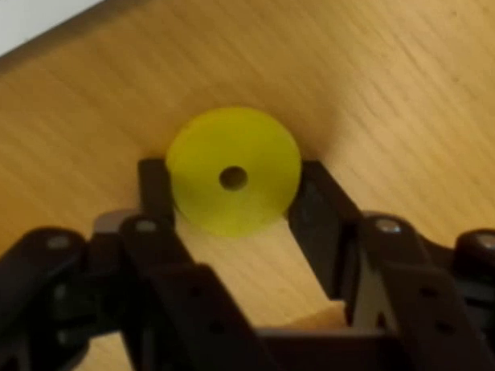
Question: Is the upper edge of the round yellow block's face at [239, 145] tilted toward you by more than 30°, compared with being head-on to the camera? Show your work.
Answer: Normal (right, down, forward): [0.14, 0.35, -0.93]
Result: No.

